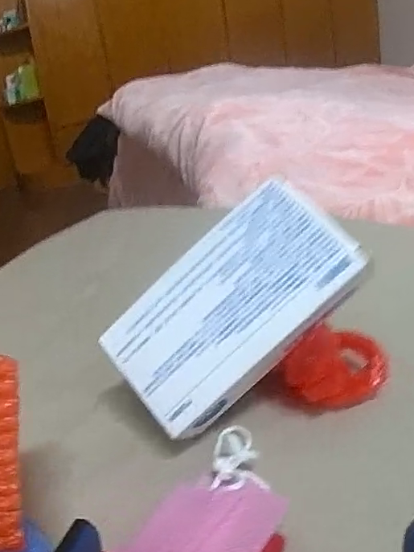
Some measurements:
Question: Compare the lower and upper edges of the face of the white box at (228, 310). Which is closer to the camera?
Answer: Lower

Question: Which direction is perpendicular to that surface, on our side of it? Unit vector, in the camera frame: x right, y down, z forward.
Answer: [-0.32, -0.26, -0.91]

